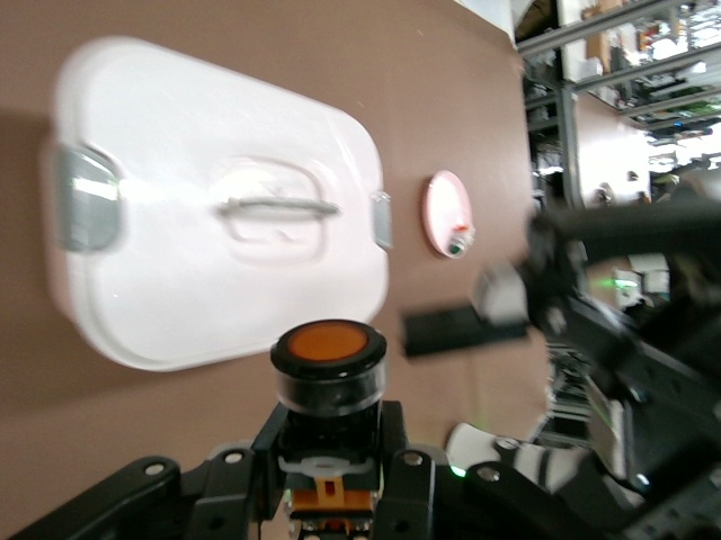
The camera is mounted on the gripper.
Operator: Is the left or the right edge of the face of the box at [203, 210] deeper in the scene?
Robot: The right edge
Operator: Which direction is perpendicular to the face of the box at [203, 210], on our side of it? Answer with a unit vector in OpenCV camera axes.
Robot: (0.77, -0.06, -0.64)
